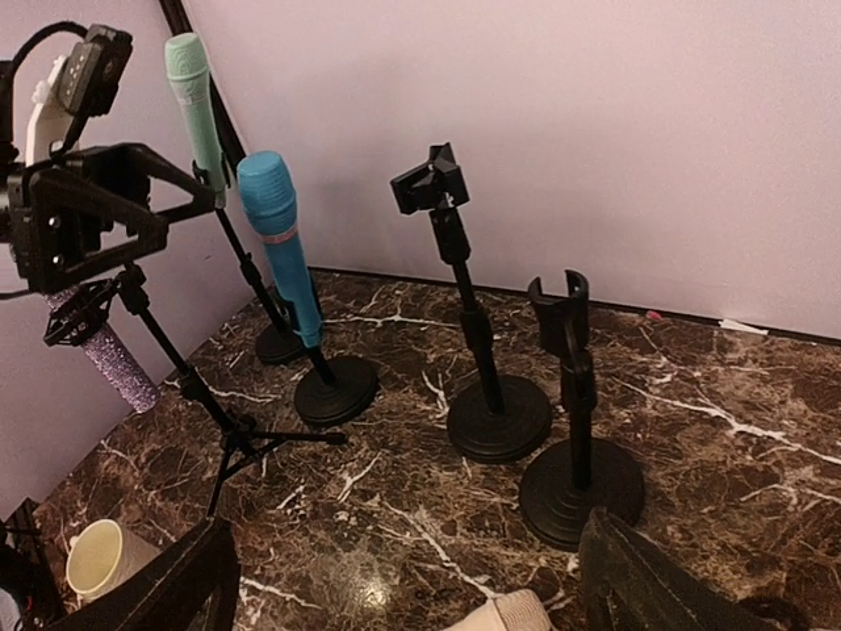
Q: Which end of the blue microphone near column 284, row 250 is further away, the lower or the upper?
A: the lower end
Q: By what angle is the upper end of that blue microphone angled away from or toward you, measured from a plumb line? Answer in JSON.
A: {"direction": "toward", "degrees": 20}
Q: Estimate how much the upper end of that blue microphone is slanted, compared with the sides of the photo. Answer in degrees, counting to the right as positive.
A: -17
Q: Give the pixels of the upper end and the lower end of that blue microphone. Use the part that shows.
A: column 256, row 152 and column 315, row 347
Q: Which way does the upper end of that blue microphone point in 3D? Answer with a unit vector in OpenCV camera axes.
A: x=-0.01, y=-0.63, z=-0.78
